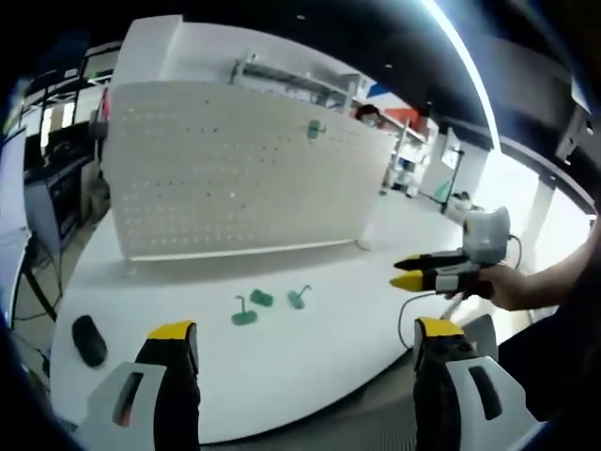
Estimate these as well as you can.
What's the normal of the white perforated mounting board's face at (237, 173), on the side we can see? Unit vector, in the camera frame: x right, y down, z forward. (0.46, 0.48, -0.74)
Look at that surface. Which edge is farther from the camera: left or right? right
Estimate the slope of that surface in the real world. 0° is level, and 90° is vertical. 90°
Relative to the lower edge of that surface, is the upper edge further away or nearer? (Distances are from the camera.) nearer
